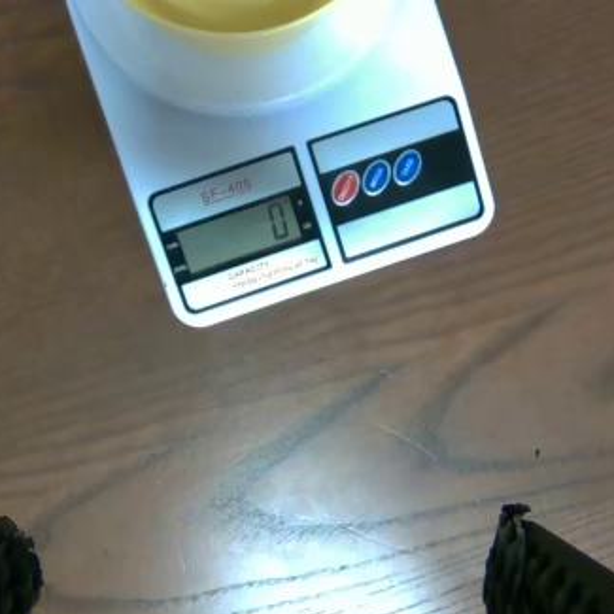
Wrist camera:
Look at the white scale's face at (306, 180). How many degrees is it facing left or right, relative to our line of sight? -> 6° right.
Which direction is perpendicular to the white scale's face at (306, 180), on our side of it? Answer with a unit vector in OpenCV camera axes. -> x=0.11, y=0.07, z=-0.99
